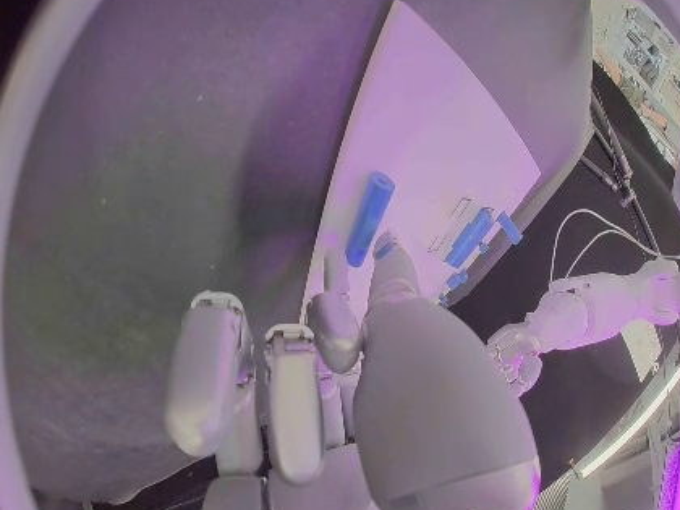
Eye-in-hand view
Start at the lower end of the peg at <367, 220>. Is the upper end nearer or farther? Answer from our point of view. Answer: Nearer
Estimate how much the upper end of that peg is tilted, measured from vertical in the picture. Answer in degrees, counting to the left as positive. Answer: -23
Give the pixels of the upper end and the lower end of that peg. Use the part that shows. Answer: <386, 175> and <349, 264>
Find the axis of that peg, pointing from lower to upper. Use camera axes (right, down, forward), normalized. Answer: (0.29, -0.68, -0.68)
